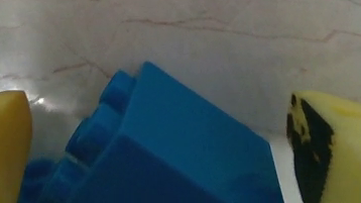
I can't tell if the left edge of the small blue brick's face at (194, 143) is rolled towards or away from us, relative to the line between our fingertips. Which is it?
Towards
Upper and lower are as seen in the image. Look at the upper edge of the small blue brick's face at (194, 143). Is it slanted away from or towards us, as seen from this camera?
Away
